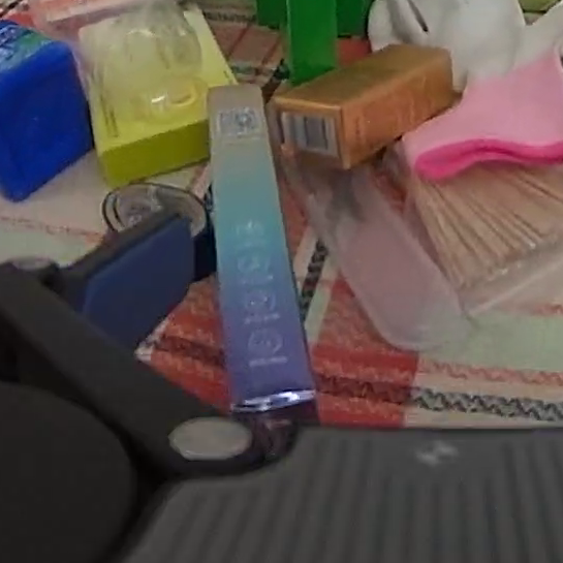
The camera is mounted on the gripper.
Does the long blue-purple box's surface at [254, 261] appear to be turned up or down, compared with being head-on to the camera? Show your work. Normal (right, down, forward): [-0.14, -0.66, -0.74]
Result: Up
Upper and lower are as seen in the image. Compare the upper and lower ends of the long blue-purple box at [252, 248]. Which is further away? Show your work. Ends: upper [231, 85]; lower [279, 409]
Axis, lower to upper (right, down, forward): [-0.12, -0.72, 0.68]
Result: Upper
